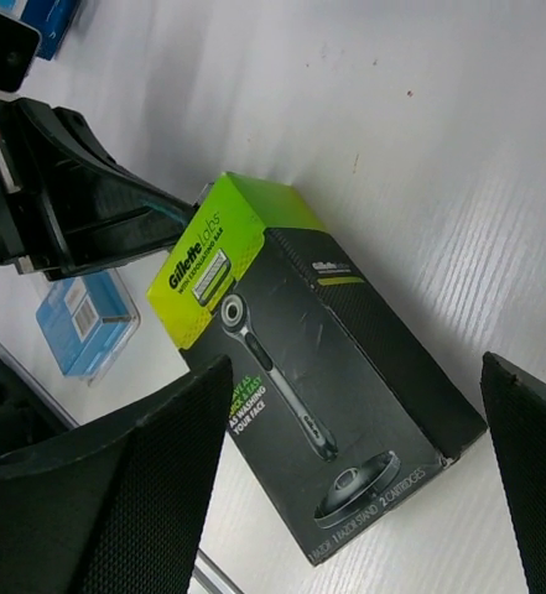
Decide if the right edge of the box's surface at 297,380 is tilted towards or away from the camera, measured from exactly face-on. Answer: Towards
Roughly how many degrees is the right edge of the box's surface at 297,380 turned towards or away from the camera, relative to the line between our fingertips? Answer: Towards by 32°
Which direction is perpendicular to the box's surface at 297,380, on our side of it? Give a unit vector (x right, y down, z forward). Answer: [-0.66, 0.05, -0.75]
